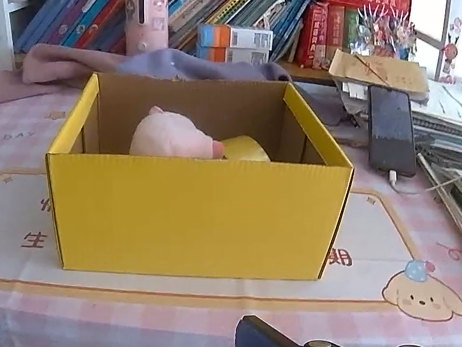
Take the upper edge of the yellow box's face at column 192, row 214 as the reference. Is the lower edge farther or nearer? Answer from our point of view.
Farther.
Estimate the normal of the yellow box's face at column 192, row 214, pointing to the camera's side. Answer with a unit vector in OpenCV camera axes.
(0.11, 0.51, -0.85)
